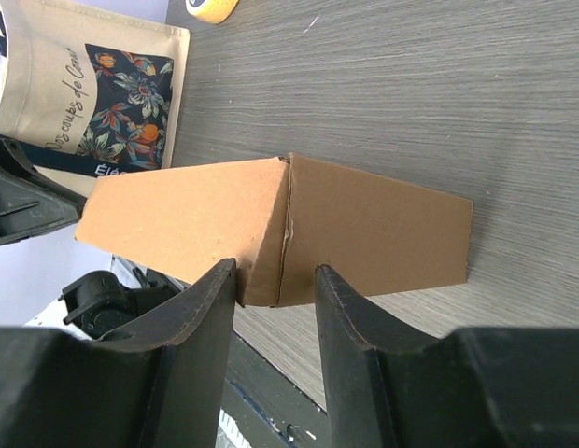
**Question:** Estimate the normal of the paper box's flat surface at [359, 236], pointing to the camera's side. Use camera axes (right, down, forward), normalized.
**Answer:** [0.67, 0.06, -0.74]

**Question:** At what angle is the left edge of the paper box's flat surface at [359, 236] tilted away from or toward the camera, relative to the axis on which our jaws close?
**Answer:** Toward by 41°.

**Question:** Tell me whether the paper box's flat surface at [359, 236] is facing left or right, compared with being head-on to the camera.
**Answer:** Right.

